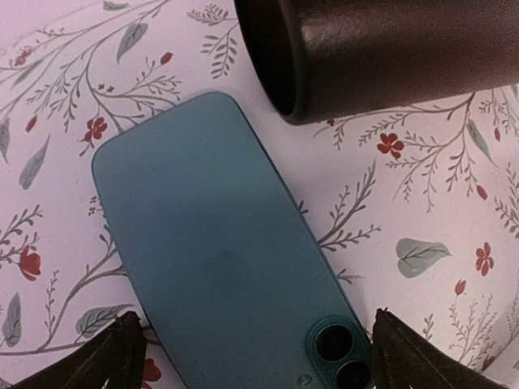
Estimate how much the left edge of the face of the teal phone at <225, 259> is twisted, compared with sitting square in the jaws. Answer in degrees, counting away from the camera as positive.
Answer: -3
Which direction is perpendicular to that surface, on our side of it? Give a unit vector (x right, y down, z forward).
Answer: x=0.05, y=-0.25, z=-0.97
